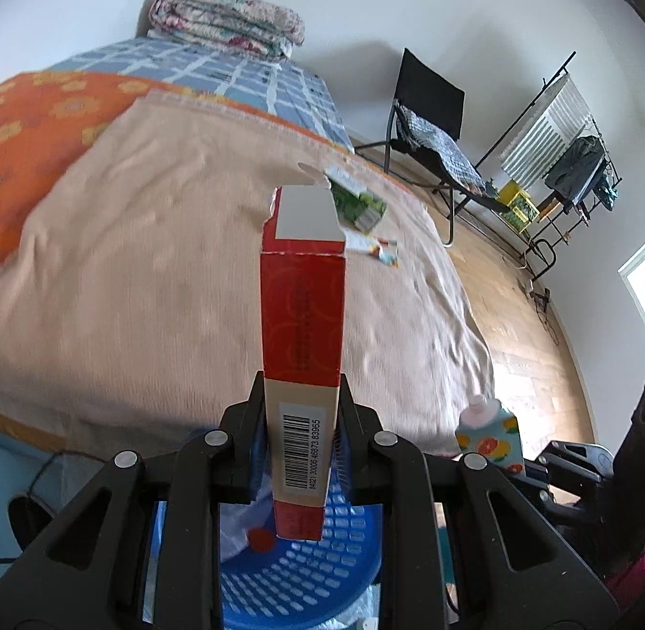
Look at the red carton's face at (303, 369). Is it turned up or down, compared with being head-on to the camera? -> Down
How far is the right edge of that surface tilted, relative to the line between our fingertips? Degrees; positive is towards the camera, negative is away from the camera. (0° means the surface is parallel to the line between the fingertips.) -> 8
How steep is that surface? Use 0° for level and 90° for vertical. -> 62°
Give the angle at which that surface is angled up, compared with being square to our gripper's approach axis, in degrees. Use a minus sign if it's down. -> -4
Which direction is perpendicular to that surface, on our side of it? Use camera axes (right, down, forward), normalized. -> (-0.06, 0.36, -0.93)
